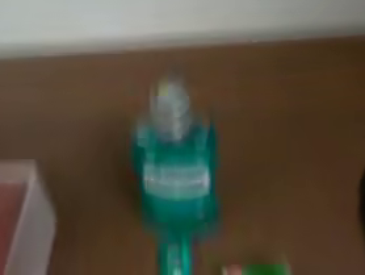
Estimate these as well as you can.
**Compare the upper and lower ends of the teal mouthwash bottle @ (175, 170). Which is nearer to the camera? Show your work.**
Ends: upper (168, 78); lower (183, 274)
Axis, lower to upper (right, down, forward): (-0.03, -0.72, -0.70)
Result: Upper.

